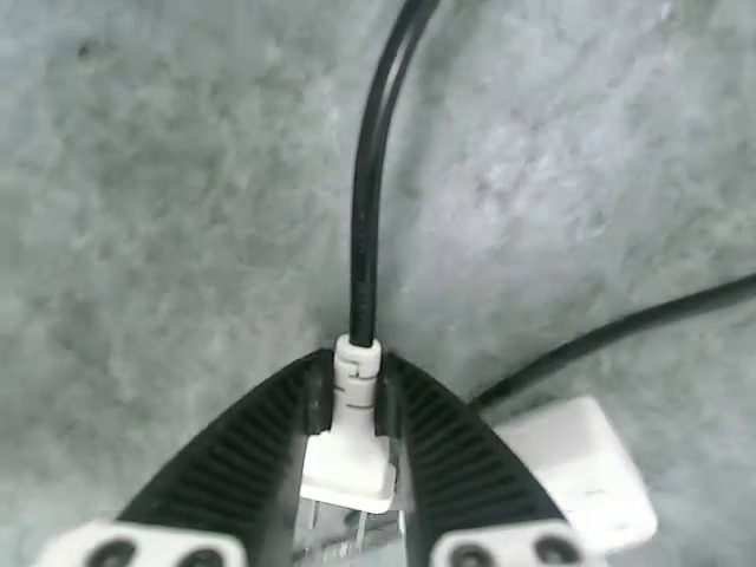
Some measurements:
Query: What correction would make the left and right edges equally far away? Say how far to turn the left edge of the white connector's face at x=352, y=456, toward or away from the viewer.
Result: Turn it toward the viewer by 5°
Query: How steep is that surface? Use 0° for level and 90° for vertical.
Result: 8°
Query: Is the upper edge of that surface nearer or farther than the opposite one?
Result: Nearer
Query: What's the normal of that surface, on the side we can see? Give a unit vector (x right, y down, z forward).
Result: (-0.02, 0.35, -0.94)
